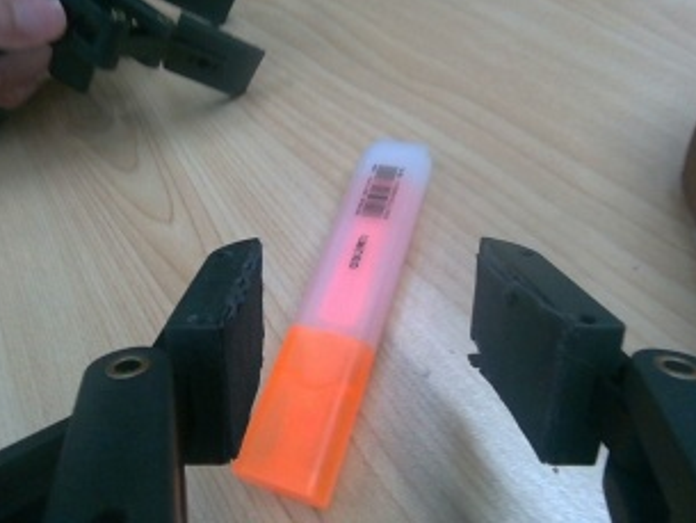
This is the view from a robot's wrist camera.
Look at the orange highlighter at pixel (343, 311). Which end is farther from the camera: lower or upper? upper
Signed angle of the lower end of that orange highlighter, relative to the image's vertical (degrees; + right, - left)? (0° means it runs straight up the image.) -21
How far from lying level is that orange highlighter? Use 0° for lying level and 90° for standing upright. 1 degree
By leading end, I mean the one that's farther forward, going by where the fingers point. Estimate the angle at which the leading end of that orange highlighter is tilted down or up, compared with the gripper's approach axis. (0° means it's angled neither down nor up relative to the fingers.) 38 degrees up
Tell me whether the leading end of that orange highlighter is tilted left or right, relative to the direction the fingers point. right
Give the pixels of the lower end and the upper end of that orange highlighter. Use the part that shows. (275, 493) and (406, 141)
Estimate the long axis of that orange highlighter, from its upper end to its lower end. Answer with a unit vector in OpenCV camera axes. x=-0.31, y=0.80, z=-0.52
